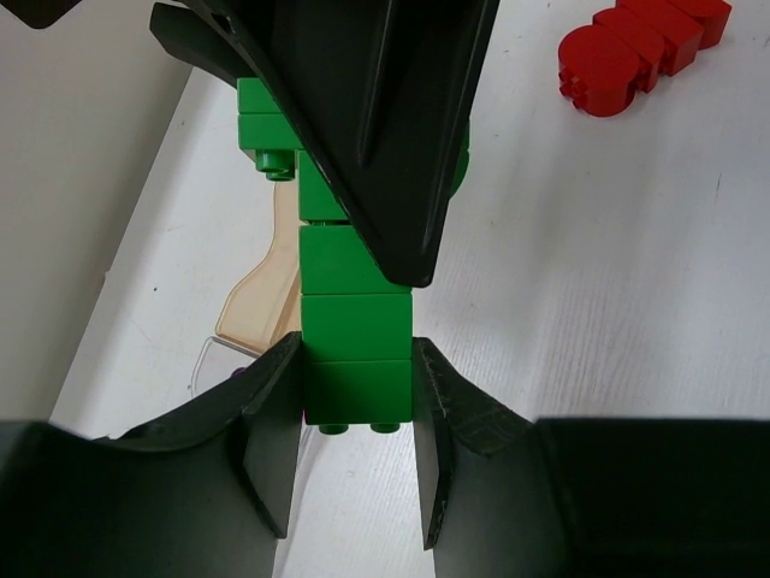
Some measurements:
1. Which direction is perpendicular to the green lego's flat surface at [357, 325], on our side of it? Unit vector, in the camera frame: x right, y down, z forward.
[0.05, 0.17, -0.98]
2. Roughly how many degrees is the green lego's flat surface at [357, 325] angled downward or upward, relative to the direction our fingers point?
Up by 40°
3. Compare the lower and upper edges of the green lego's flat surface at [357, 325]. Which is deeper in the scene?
Lower
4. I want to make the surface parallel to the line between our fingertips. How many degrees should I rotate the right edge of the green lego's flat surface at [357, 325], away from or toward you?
Turn it toward me by 2°
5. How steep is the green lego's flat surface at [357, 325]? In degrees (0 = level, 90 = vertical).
36°
